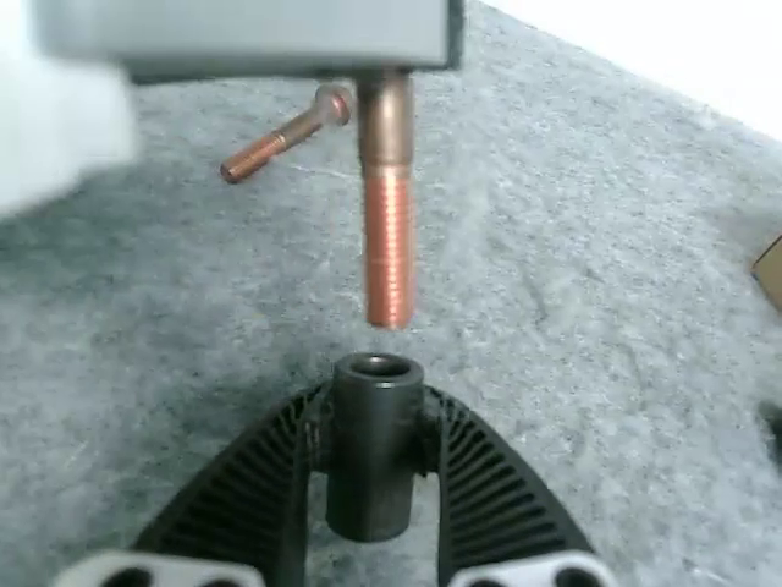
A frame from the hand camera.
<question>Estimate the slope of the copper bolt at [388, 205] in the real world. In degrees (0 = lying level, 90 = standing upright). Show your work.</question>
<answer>Ends: lower [391, 328]; upper [385, 72]
Axis, upper to lower (right, down, forward): x=0.02, y=0.95, z=0.30
Up: x=0.19, y=-0.63, z=-0.75
Result: 55 degrees</answer>
